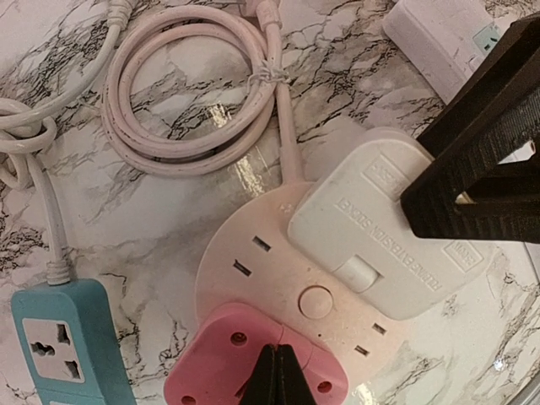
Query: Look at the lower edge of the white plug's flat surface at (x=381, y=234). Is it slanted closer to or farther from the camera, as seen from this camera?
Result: farther
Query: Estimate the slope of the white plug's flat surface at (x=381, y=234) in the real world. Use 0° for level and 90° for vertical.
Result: 39 degrees
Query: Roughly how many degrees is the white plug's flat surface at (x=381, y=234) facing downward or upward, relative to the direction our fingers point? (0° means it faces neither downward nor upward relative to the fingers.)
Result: down by 4 degrees
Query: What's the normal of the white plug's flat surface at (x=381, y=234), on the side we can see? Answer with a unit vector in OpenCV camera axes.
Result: x=-0.35, y=0.44, z=-0.83
